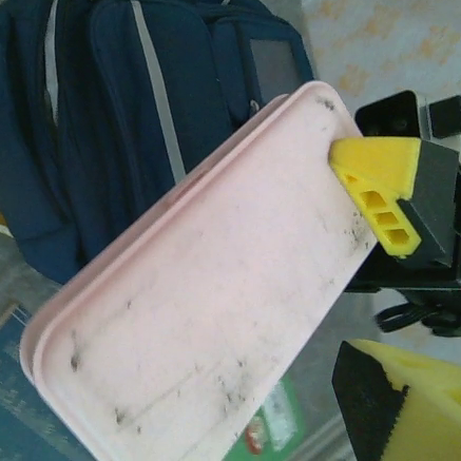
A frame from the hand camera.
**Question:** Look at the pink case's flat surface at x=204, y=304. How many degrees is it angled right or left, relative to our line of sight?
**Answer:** Right by 34 deg

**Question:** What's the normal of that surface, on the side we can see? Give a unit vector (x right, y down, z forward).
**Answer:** [0.61, -0.10, -0.79]

